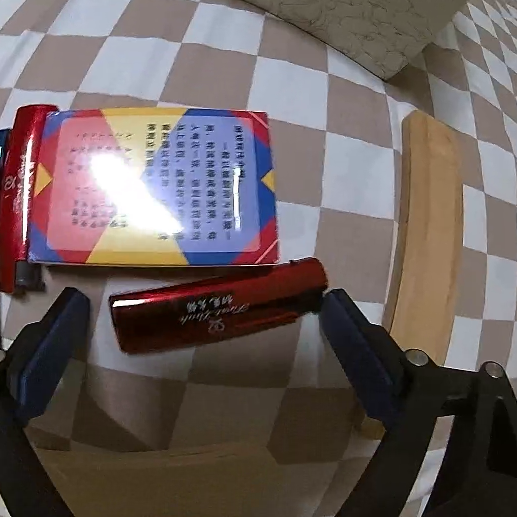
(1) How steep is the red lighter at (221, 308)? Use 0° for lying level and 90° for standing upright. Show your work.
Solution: Ends: left (113, 328); right (327, 280)
Axis, right to left (right, down, forward): x=-0.93, y=0.20, z=-0.29
Up: x=0.25, y=-0.08, z=-0.96
Result: 2 degrees.
